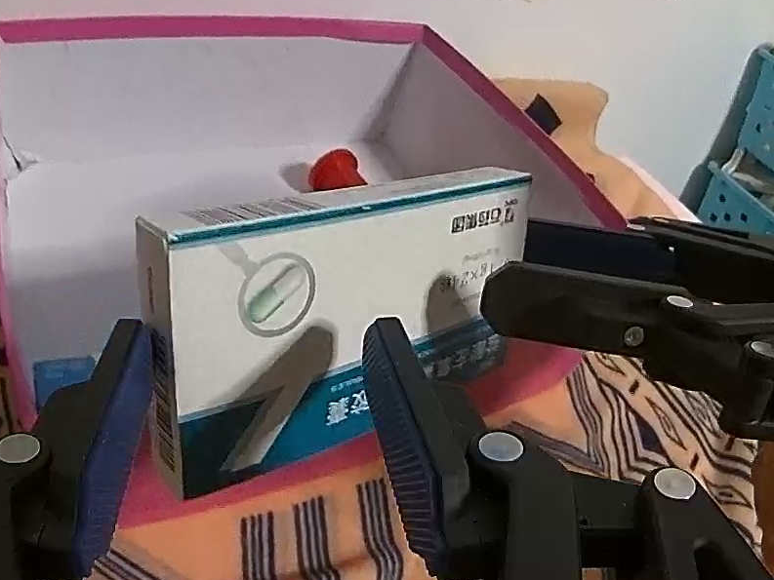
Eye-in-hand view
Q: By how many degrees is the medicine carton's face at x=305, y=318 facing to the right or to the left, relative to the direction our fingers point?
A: right by 30°
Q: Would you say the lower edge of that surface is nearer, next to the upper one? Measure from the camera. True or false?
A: false
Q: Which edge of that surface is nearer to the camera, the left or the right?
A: left
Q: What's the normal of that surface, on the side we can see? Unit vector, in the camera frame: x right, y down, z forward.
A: (0.67, 0.25, -0.70)
